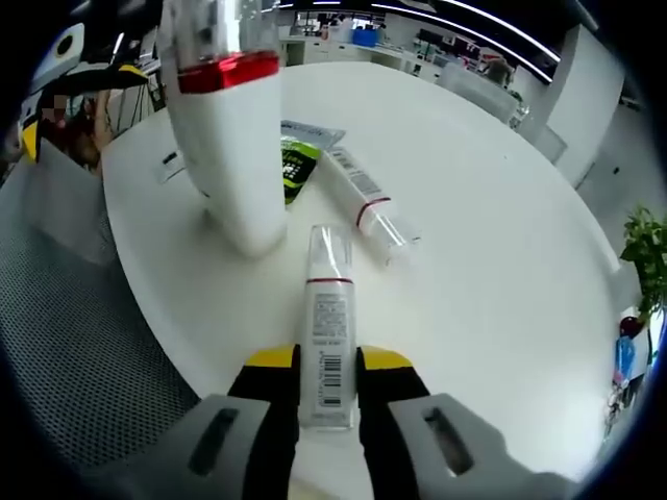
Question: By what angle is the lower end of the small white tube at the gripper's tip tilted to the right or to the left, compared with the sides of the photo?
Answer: 0 deg

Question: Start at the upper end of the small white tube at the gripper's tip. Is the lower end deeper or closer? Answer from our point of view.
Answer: closer

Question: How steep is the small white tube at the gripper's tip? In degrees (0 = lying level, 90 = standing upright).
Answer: 3 deg

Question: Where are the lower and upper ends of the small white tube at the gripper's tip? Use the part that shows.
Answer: (329,430) and (329,224)

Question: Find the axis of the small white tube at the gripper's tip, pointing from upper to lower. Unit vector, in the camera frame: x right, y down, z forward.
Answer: [0.00, 0.87, -0.50]

